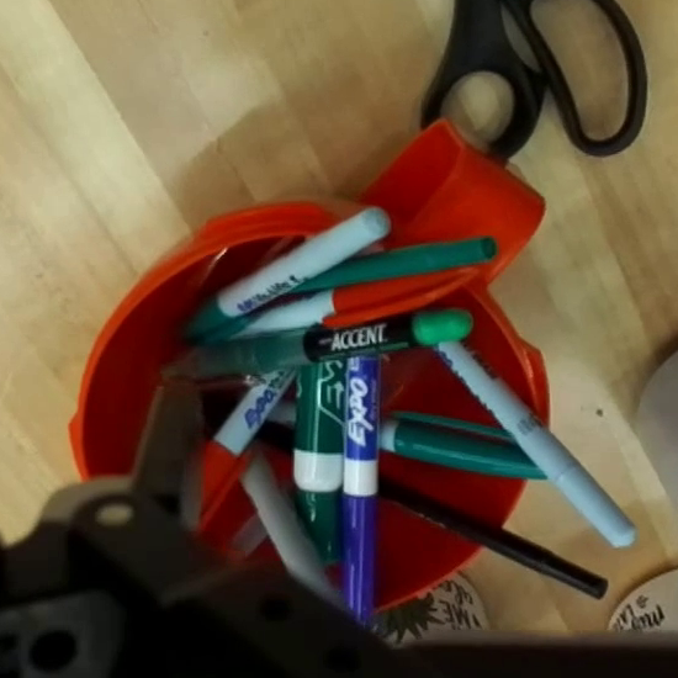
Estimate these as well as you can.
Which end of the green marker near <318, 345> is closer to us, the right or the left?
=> right
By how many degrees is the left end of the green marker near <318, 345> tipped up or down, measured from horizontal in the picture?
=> down by 9°
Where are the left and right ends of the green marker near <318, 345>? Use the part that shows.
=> <166, 369> and <472, 322>
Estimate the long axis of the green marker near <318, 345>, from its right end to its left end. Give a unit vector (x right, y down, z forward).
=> [-0.72, 0.12, 0.68]
